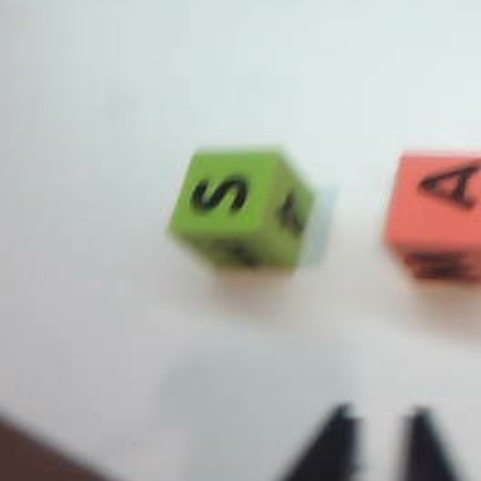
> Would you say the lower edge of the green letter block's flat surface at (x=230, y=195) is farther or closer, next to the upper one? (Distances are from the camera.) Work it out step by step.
Normal (right, down, forward): [-0.43, -0.47, -0.77]
Result: Closer.
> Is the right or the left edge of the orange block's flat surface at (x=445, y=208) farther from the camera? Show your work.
Normal (right, down, forward): [-0.45, -0.43, -0.78]
Result: The left edge.
